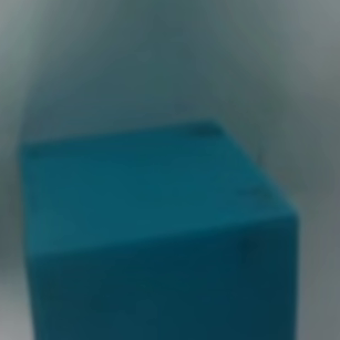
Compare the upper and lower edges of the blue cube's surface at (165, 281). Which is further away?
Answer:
lower
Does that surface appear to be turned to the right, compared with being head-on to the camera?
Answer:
yep
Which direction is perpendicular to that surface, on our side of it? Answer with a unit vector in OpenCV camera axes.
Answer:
(0.26, 0.32, -0.91)
